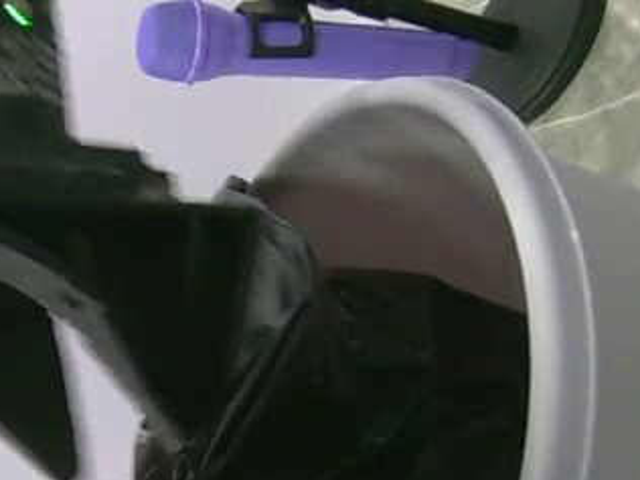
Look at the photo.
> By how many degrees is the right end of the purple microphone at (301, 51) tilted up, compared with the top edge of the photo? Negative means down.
0
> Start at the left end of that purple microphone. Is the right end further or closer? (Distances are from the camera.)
further
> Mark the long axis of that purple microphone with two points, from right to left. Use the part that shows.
(478, 51) and (137, 51)
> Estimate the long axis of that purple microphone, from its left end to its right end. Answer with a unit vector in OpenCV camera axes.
[0.86, -0.02, 0.52]
